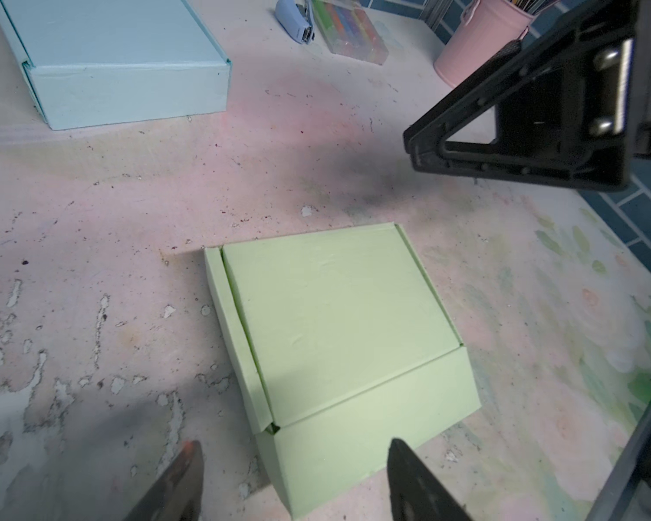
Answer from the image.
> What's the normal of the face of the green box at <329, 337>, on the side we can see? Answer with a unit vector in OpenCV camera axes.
x=0.41, y=-0.51, z=-0.76
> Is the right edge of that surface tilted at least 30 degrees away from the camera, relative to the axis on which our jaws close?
No
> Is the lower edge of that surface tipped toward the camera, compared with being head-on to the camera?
Yes
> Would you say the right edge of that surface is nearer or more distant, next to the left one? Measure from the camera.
More distant
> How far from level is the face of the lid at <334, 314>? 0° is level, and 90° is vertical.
0 degrees
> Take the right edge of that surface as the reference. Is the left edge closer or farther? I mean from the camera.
Closer
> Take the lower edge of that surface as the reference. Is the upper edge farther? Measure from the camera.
Yes
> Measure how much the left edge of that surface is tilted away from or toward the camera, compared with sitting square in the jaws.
Toward the camera by 18 degrees
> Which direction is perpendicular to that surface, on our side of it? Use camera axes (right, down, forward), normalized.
x=0.40, y=-0.52, z=-0.75
